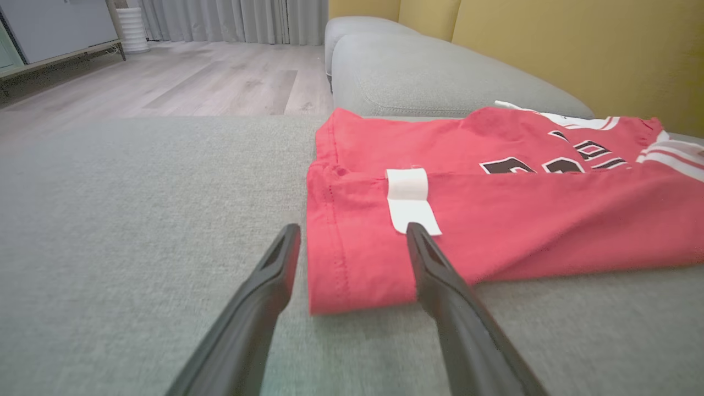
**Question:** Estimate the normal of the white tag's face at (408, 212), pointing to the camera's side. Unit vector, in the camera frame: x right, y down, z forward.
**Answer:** [0.08, -0.80, -0.60]

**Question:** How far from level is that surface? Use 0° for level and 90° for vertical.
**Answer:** 3°

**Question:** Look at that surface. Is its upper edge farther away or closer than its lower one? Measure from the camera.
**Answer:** farther away

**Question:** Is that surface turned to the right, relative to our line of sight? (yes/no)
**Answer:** yes

